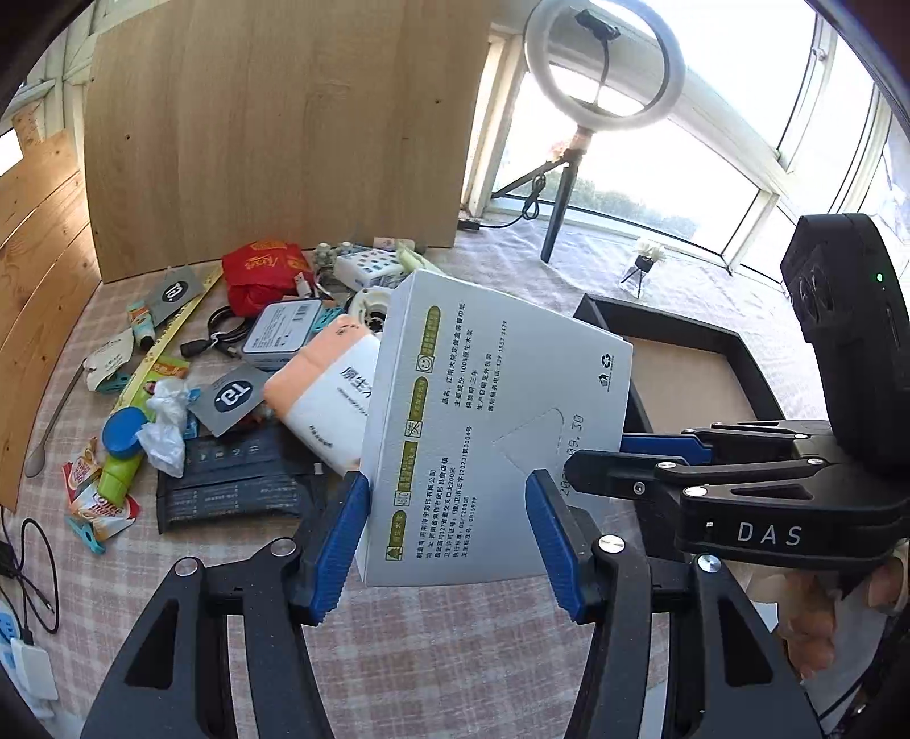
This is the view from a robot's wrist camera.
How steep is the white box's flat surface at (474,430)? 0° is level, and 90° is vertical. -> 38 degrees
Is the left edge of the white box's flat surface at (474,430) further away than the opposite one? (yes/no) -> No
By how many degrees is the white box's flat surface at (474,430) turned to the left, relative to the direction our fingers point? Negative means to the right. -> -21
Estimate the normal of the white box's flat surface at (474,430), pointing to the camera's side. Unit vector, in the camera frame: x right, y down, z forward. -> [0.37, -0.03, -0.93]
